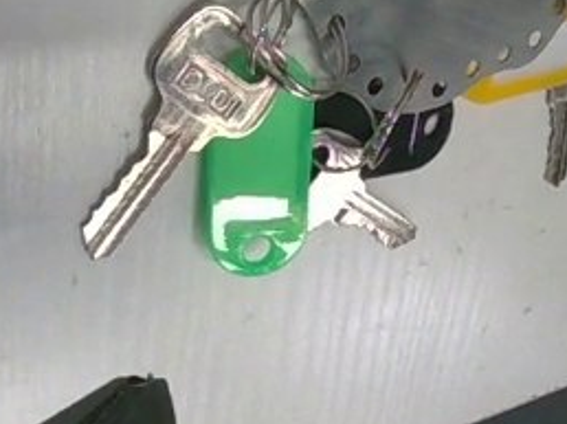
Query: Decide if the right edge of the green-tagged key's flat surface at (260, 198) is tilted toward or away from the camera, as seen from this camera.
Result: away
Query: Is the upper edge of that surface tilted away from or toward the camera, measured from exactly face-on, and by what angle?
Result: toward by 25°
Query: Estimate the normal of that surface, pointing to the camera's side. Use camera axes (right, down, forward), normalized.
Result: [0.44, 0.39, -0.81]
